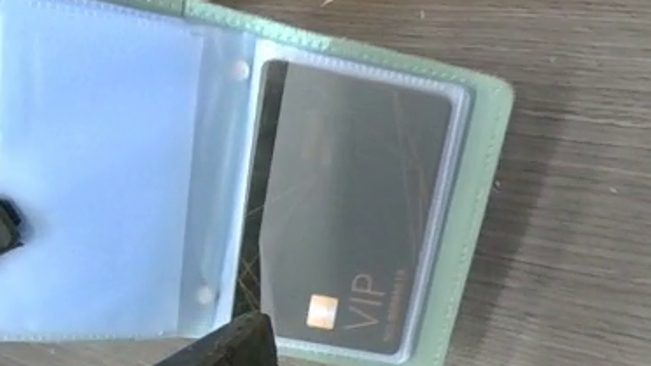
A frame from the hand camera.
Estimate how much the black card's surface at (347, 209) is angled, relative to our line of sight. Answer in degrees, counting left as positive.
3
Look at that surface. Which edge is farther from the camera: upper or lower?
Lower.
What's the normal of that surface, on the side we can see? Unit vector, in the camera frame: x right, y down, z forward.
x=-0.08, y=0.21, z=-0.97
